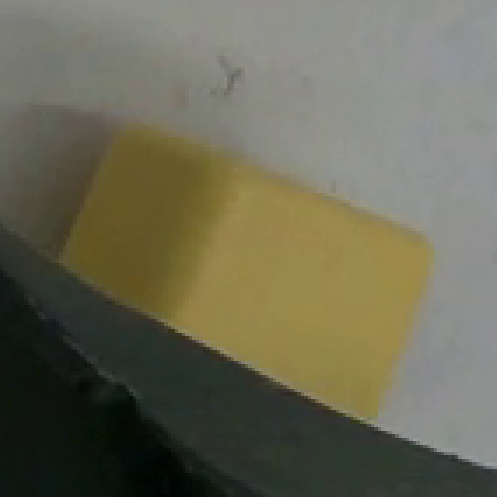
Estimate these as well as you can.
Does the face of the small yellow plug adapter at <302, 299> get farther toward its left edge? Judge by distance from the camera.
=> No
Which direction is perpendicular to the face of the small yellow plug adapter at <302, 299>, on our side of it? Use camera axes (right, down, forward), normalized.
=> [0.67, 0.25, -0.70]
